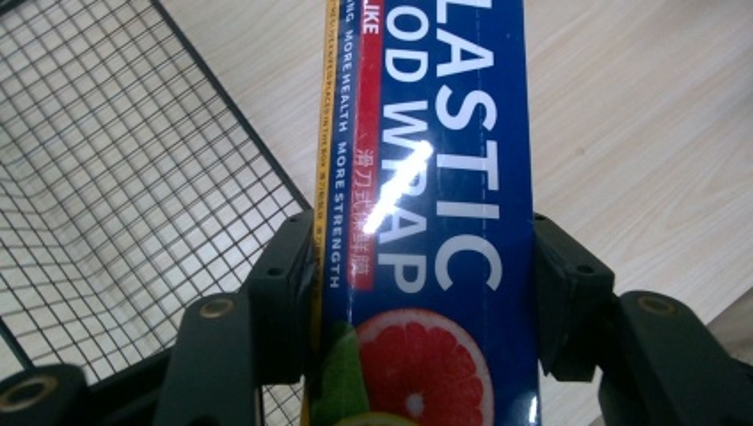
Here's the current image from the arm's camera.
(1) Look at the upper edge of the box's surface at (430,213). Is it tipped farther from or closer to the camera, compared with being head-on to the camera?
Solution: Farther
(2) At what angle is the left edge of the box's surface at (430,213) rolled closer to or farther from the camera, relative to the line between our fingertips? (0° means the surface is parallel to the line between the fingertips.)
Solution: Closer by 5 degrees
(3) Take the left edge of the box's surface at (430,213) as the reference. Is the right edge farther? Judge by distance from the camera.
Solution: Yep
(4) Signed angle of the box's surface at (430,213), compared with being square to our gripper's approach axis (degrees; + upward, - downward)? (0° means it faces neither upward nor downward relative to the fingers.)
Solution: 31
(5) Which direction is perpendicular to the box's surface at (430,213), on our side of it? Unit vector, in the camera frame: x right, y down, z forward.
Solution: x=0.09, y=-0.23, z=-0.97
